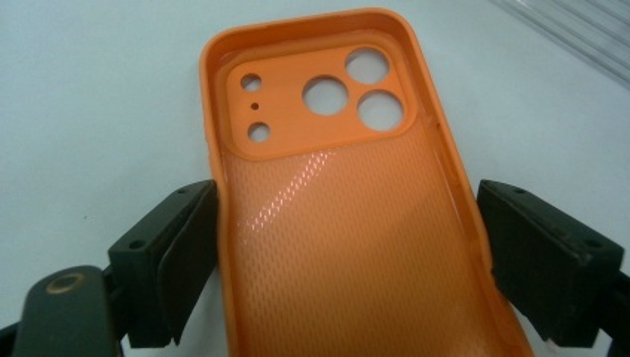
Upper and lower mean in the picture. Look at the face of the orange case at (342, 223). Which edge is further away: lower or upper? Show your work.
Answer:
Normal (right, down, forward): [-0.01, -0.33, -0.94]
Result: upper
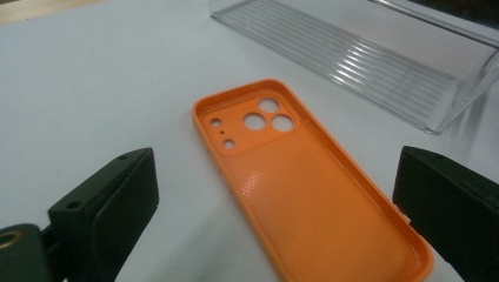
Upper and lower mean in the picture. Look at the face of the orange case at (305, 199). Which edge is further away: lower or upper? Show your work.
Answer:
Normal (right, down, forward): [0.08, -0.60, -0.80]
Result: upper
